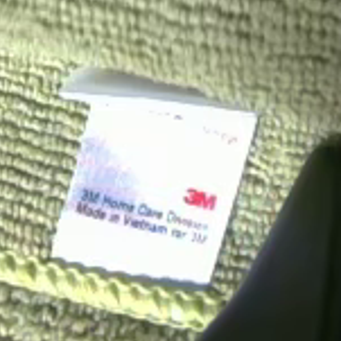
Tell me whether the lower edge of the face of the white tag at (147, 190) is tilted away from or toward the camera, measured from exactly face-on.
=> away
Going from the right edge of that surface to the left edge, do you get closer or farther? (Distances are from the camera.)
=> farther
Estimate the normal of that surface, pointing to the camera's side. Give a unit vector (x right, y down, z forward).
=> [-0.43, 0.41, -0.80]
